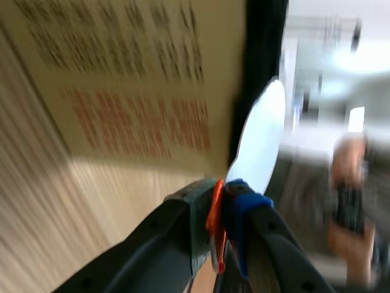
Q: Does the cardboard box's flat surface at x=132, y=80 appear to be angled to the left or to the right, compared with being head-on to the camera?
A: left
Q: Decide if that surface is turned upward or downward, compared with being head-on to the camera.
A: down
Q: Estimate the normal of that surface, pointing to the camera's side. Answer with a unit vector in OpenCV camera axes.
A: (-0.32, 0.61, -0.73)
